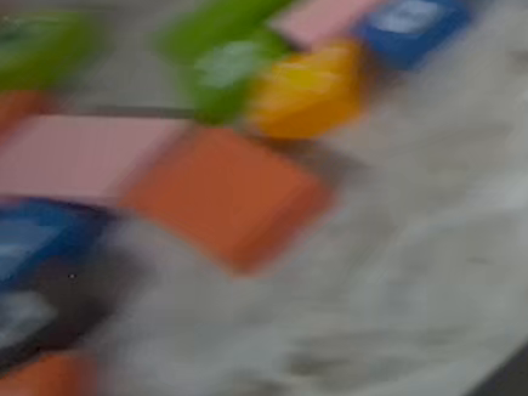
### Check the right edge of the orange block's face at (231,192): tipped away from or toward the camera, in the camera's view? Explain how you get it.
Normal (right, down, forward): x=-0.55, y=-0.53, z=-0.65
Result: toward the camera

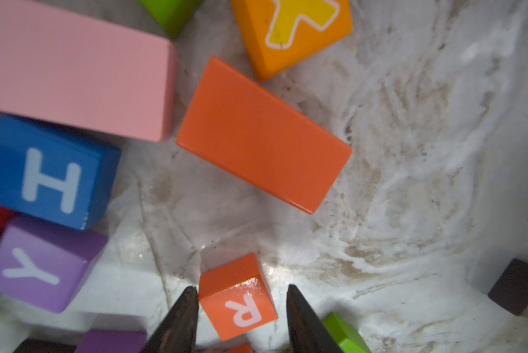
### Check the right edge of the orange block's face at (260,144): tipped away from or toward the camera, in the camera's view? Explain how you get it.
Normal (right, down, forward): x=0.19, y=0.32, z=-0.93
Result: away from the camera

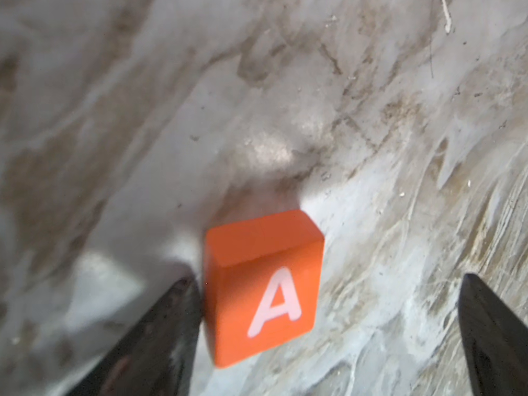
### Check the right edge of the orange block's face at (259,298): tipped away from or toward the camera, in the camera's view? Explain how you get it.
Normal (right, down, forward): x=0.34, y=0.47, z=-0.81
Result: away from the camera

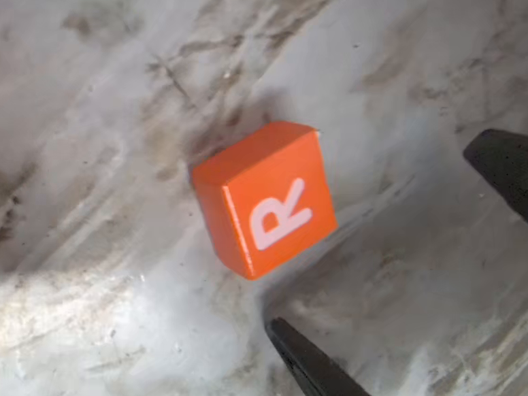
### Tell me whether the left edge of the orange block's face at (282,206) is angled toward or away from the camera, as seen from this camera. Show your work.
Normal (right, down, forward): x=0.62, y=0.25, z=-0.74
Result: toward the camera

